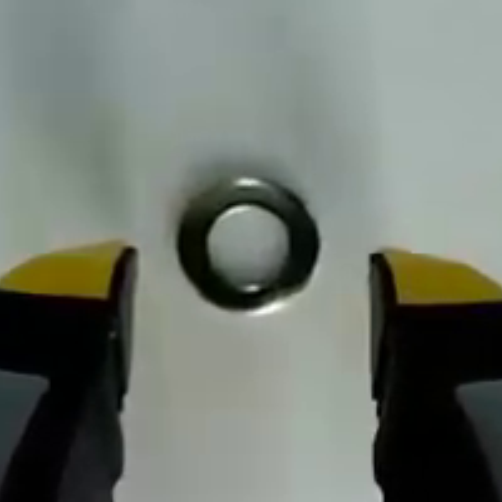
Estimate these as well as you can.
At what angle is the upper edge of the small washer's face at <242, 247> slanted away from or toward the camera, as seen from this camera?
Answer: 10 degrees toward the camera.
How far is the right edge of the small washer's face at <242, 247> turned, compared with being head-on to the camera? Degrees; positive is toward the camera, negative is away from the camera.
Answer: -1
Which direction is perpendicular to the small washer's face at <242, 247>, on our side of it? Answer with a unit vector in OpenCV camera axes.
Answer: (0.04, 0.17, -0.98)
